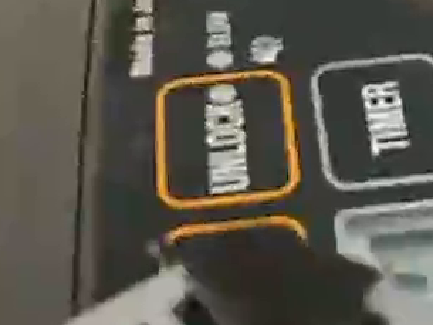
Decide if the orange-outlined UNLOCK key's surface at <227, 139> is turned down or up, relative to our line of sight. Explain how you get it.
Normal (right, down, forward): x=-0.10, y=-0.66, z=-0.75
Result: Up

